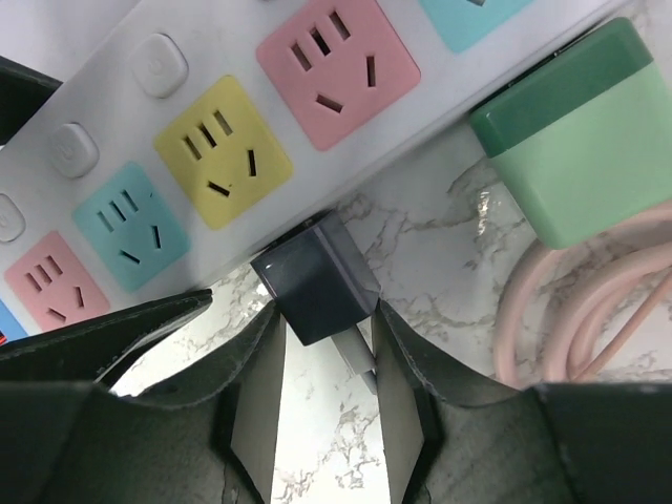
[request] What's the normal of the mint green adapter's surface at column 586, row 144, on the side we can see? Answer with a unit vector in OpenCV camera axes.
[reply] (-0.19, 0.23, -0.95)
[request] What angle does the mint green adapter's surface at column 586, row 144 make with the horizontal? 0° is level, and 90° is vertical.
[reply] 2°
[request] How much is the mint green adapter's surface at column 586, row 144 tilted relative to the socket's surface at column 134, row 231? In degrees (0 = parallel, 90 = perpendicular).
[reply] 2°
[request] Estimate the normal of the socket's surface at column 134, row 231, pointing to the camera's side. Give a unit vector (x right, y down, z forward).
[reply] (-0.21, 0.25, -0.95)
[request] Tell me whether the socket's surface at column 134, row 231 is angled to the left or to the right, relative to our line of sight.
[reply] left
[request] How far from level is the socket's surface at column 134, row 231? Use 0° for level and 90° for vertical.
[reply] 0°
